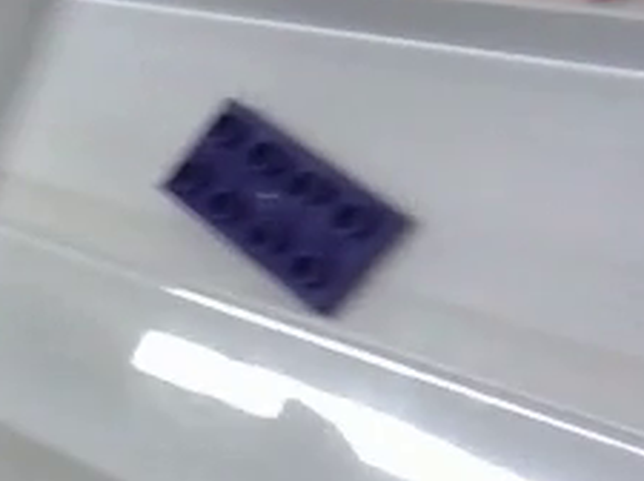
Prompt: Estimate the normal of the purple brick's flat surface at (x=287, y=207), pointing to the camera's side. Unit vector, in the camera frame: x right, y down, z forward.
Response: (-0.36, -0.27, -0.89)

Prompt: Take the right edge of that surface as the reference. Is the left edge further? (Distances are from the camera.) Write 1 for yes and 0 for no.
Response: 1

